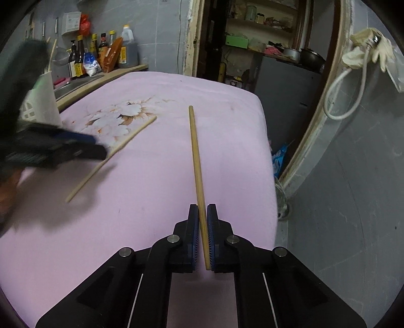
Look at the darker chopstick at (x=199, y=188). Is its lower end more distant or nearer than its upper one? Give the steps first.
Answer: Ends: lower (x=208, y=270); upper (x=190, y=105)
Axis, upper to lower (right, down, forward): (0.10, 0.72, -0.69)
Result: Nearer.
